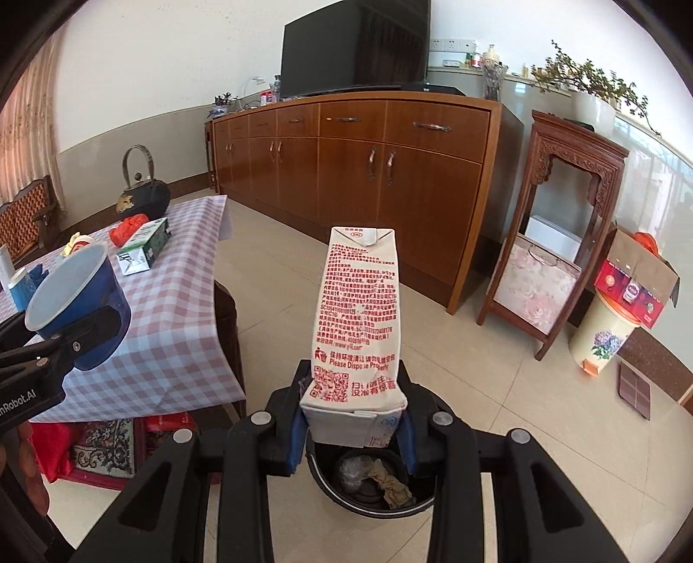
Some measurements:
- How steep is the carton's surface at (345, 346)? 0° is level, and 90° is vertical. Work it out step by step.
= Normal (right, down, forward): x=-0.02, y=-0.73, z=-0.68
Up: x=0.04, y=-0.83, z=-0.56
Result: 9 deg
